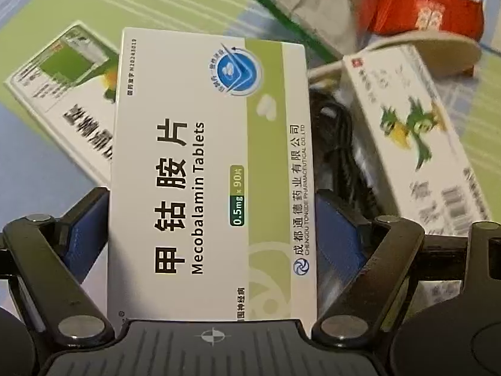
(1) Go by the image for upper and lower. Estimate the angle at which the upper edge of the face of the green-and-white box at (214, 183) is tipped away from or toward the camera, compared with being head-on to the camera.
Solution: Away from the camera by 10°
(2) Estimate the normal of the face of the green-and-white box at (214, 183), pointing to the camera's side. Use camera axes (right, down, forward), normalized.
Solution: [0.17, -0.17, -0.97]
